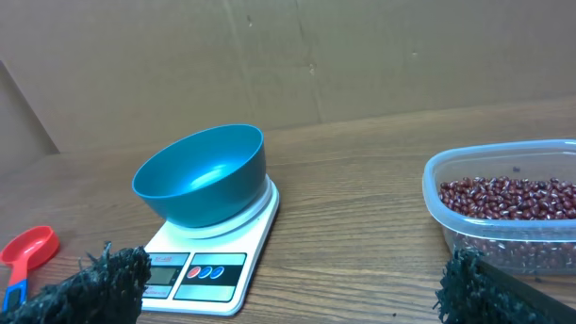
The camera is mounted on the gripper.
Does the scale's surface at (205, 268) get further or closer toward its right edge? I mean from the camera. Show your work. Normal (right, down, forward): [-0.27, -0.78, -0.57]
Result: closer
